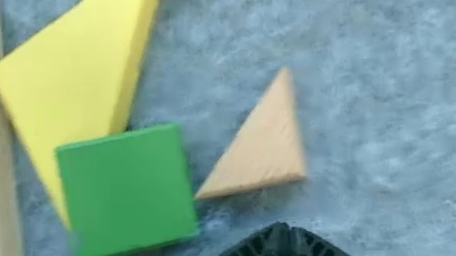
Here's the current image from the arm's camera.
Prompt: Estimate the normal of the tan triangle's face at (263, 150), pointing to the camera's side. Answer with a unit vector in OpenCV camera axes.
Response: [-0.33, -0.19, -0.92]

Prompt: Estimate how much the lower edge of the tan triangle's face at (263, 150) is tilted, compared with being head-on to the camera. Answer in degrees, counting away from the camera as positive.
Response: -9

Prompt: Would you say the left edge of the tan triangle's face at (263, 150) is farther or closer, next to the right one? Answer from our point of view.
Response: farther

